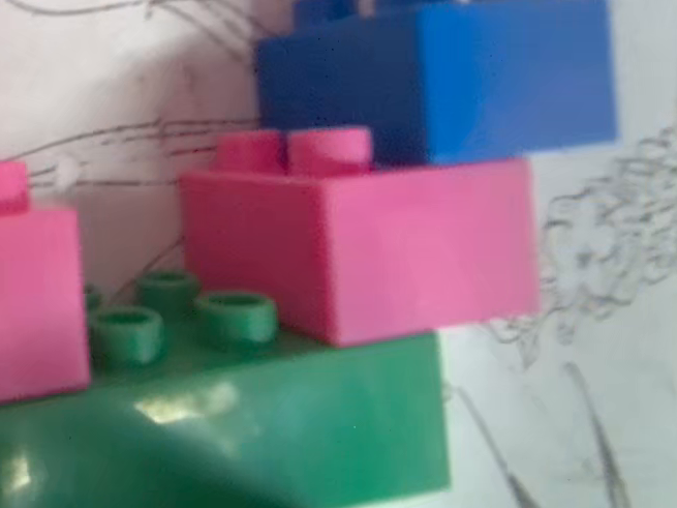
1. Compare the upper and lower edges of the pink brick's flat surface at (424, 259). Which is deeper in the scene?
the lower edge
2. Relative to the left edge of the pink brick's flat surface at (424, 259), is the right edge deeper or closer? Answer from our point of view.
deeper
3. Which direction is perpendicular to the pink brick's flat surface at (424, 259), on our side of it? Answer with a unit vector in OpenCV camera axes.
[0.66, 0.11, -0.75]
